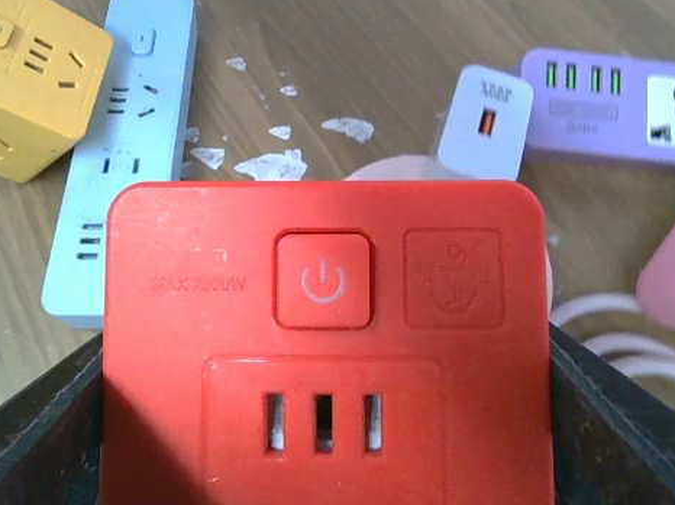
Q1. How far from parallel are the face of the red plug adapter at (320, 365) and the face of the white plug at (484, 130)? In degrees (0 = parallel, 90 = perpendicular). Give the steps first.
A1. Normal (right, down, forward): (0.01, 0.02, -1.00)
Other normal: (0.09, -0.37, -0.93)
Result: 23°

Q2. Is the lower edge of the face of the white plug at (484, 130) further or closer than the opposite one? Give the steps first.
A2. Normal (right, down, forward): (0.09, -0.37, -0.93)
Result: closer

